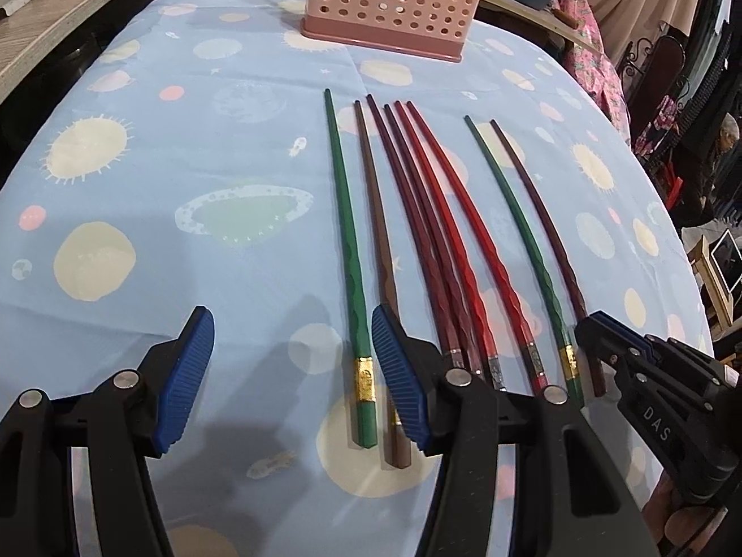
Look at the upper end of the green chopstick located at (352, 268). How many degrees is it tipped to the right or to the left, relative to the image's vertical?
Left by 7°.
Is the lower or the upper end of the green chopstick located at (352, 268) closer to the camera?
Lower.
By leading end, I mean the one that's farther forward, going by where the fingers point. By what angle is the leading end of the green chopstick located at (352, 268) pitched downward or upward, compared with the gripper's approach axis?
Up by 38°.
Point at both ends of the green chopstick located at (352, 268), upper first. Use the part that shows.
(325, 89) and (368, 447)
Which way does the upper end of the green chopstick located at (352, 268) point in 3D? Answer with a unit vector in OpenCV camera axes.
[-0.14, -0.89, 0.43]
